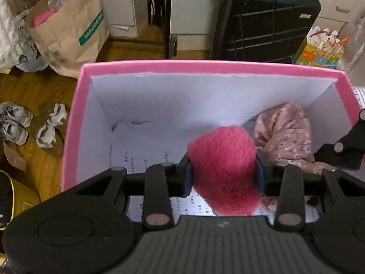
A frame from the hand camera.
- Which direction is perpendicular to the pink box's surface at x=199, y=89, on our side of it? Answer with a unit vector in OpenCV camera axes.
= x=0.05, y=0.91, z=-0.41
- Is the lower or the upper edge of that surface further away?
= Lower.
